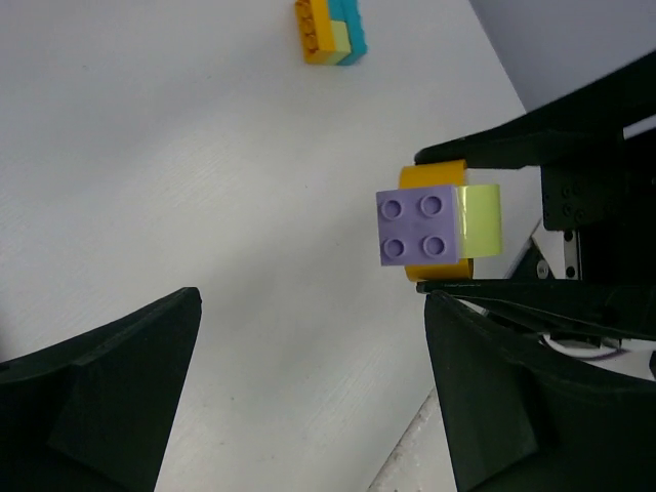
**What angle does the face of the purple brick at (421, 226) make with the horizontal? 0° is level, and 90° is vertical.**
53 degrees

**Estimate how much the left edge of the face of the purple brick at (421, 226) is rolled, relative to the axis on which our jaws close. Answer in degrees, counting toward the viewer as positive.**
-21

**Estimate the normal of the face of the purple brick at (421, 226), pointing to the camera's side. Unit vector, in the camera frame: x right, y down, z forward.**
[-0.36, 0.02, -0.93]

